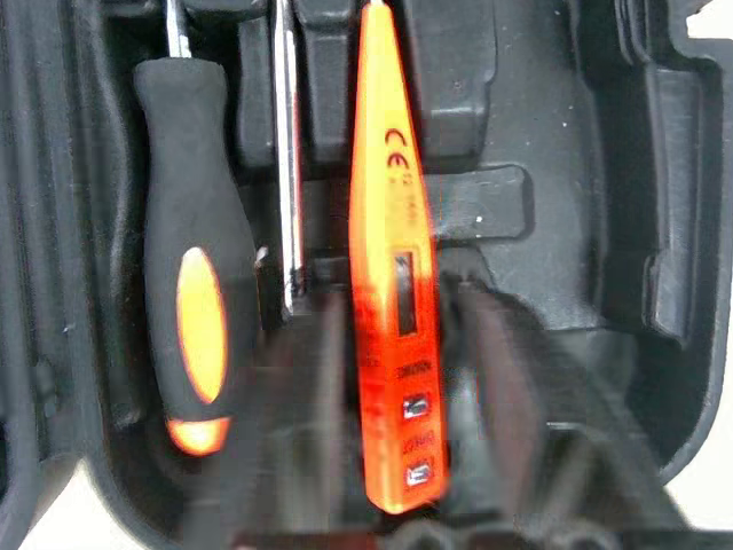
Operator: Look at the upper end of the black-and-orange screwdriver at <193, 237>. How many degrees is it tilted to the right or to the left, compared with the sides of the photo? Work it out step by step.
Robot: Ends: upper <177, 0>; lower <211, 453>
Result: left by 4°
